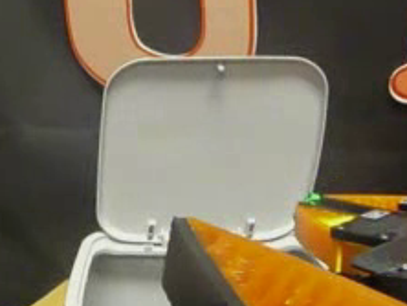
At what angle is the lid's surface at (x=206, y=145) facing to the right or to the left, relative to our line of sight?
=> Right by 8 degrees.
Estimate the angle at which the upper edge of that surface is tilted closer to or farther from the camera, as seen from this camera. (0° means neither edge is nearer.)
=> Closer by 22 degrees.
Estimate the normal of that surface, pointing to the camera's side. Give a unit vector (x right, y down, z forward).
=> (0.13, 0.39, -0.91)
